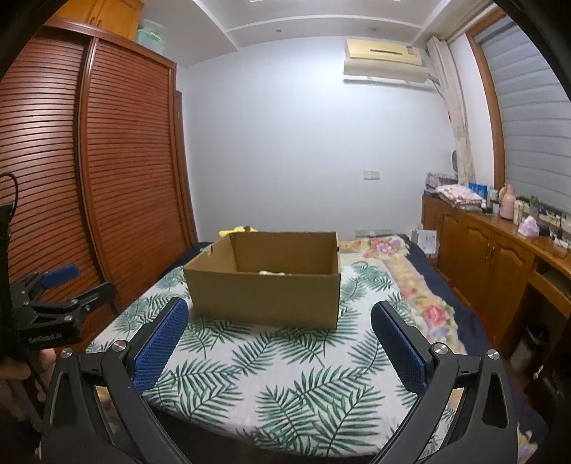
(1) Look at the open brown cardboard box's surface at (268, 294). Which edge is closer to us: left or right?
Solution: The right edge
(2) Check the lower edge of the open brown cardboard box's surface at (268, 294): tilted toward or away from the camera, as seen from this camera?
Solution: Away from the camera
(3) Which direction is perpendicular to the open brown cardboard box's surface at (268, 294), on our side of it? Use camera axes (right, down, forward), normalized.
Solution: [-0.18, 0.35, -0.92]
